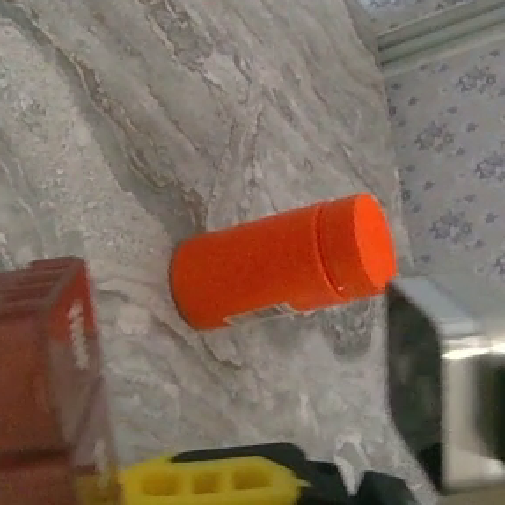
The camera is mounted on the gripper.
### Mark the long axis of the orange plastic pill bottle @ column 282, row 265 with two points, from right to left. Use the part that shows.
column 392, row 238 and column 171, row 291

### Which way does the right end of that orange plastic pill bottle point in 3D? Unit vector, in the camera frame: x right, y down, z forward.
(0.83, -0.21, -0.52)

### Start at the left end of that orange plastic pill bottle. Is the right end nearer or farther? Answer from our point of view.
nearer

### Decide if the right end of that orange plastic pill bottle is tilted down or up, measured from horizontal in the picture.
up

